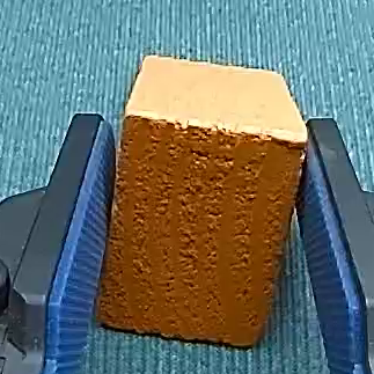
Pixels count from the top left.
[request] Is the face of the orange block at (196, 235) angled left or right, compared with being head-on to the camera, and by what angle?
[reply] 1° left
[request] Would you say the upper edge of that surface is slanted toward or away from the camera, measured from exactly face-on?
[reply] toward the camera
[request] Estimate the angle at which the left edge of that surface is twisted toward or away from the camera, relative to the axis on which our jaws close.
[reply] 2° away from the camera
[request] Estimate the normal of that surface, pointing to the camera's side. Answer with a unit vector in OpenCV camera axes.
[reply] (-0.03, 0.42, -0.90)
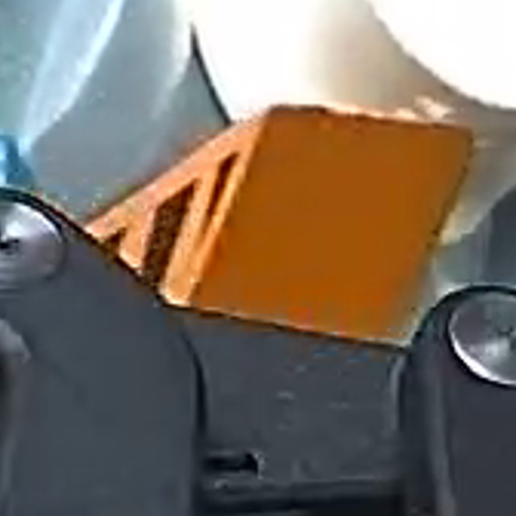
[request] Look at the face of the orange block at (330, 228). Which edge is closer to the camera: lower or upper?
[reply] the upper edge
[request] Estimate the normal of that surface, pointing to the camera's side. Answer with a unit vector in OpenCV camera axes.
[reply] (0.53, 0.34, -0.78)
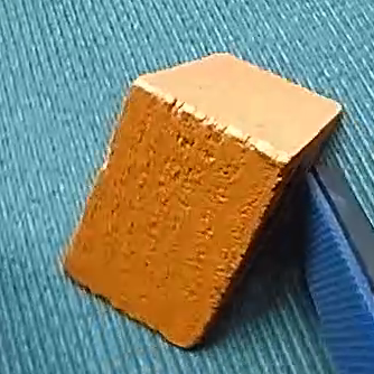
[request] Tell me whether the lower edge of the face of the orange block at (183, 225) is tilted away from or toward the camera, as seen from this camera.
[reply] away from the camera
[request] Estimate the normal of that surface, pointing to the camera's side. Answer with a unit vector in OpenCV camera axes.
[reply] (-0.41, 0.30, -0.86)
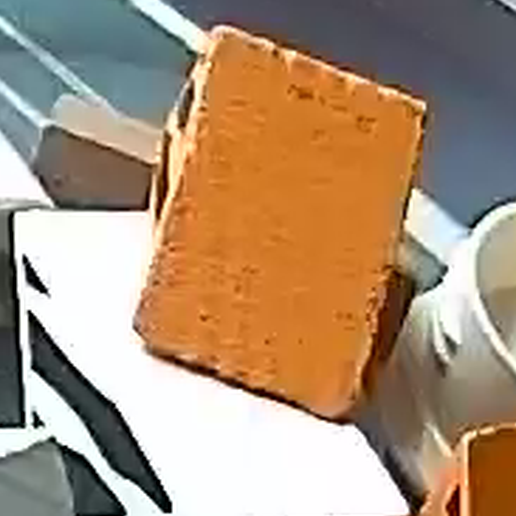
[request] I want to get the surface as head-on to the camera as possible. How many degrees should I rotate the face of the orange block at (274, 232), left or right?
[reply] turn it 15° left
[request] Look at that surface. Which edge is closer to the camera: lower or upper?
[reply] the lower edge
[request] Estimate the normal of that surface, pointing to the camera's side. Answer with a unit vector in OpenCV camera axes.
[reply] (0.24, -0.25, -0.94)
